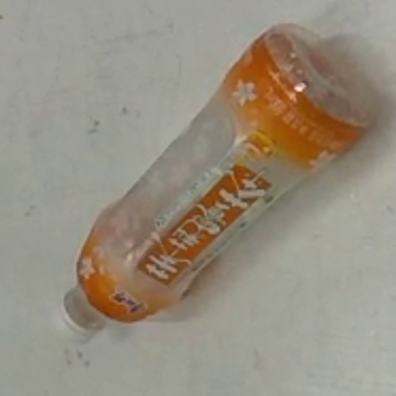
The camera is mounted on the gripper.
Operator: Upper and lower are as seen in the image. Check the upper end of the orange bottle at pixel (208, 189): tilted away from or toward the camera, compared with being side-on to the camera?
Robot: Toward
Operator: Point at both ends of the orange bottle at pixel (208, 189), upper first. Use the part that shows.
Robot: (347, 47) and (77, 324)
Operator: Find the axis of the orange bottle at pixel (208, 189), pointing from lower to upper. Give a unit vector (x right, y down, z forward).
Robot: [0.62, -0.63, -0.47]
